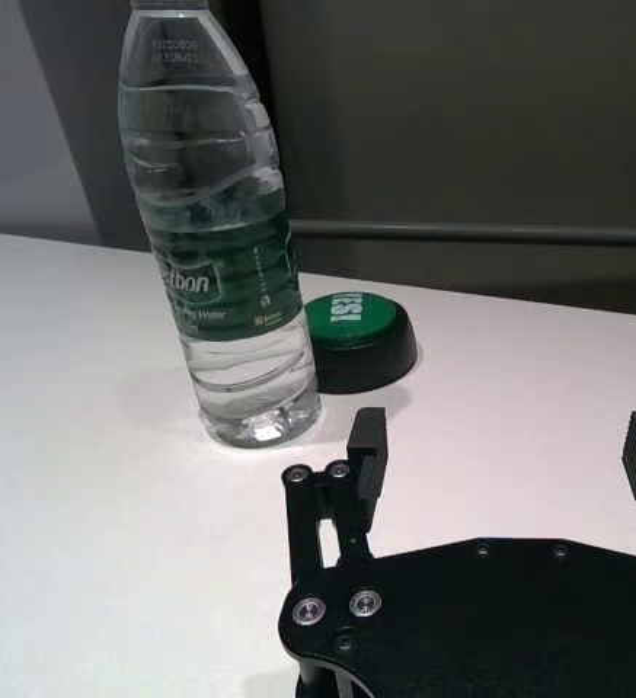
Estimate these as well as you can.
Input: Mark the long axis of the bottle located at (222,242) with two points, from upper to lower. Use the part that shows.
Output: (163,0) and (272,444)
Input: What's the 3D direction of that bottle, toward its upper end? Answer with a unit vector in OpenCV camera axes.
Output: x=-0.15, y=-0.87, z=-0.46
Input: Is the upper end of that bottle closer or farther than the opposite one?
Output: closer
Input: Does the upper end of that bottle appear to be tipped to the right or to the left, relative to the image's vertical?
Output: left
